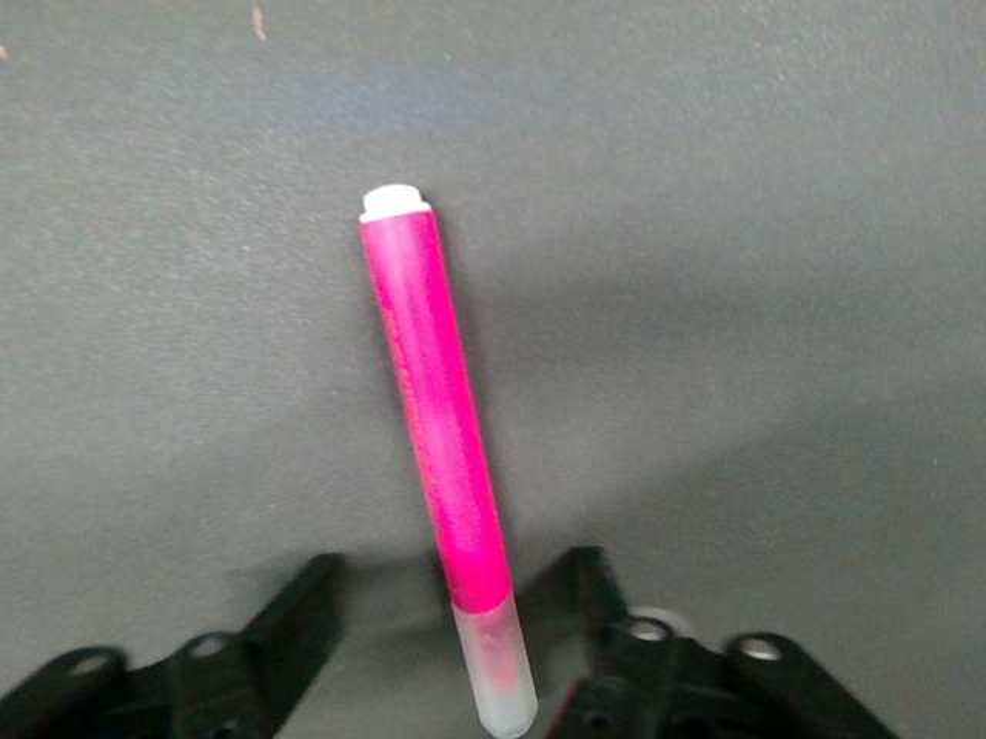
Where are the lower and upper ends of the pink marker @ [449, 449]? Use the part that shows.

[515, 736] and [390, 184]

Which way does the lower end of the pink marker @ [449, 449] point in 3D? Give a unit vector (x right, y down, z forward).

[0.19, 0.95, 0.24]

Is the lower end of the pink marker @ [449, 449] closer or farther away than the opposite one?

Farther away

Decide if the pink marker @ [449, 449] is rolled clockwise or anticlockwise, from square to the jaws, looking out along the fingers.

Anticlockwise

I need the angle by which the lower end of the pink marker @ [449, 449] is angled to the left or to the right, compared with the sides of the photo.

13 degrees right

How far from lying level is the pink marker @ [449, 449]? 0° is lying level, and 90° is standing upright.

3 degrees

